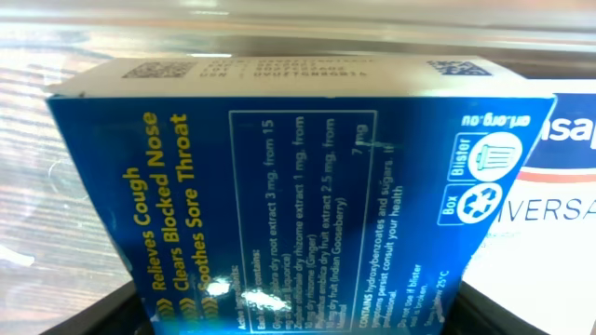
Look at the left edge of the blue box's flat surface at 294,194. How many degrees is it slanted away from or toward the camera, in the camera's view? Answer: 1° away
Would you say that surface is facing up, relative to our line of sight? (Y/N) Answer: N
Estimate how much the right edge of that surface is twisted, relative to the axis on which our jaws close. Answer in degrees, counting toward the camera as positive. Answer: 0
